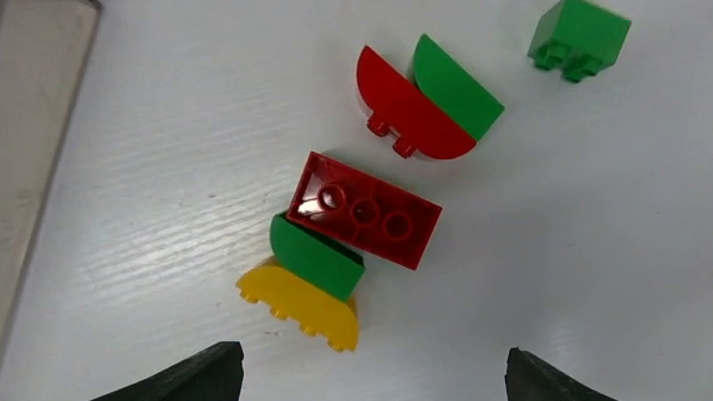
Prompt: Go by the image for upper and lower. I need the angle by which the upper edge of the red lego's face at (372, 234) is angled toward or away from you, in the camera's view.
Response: Toward by 5°

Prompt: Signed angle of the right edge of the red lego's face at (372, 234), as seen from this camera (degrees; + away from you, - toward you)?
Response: 3

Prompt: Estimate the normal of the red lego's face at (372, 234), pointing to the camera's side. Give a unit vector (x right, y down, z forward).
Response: x=0.02, y=0.01, z=-1.00

